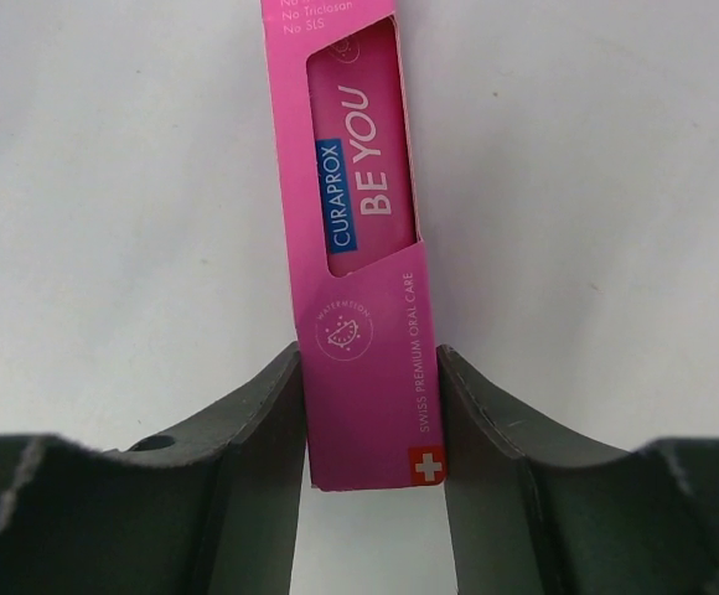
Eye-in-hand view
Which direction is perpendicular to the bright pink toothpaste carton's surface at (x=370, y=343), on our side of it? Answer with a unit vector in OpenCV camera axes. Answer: x=-0.08, y=-0.09, z=-0.99
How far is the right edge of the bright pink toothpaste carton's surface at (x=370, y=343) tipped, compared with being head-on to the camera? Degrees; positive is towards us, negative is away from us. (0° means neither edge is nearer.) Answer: 3
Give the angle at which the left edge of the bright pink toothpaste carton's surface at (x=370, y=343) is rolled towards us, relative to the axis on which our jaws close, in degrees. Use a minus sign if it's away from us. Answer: -2
